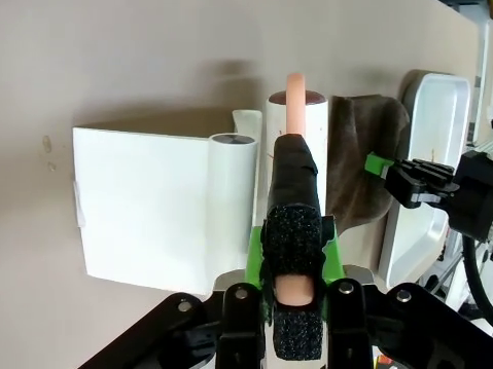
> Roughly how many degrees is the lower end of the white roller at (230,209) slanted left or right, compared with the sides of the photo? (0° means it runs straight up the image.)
5 degrees left.
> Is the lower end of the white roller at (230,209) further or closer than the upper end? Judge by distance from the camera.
Further.
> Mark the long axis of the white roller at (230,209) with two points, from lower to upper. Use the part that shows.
(224,284) and (237,134)
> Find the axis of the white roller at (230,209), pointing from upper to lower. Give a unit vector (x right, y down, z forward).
x=-0.09, y=0.94, z=0.32
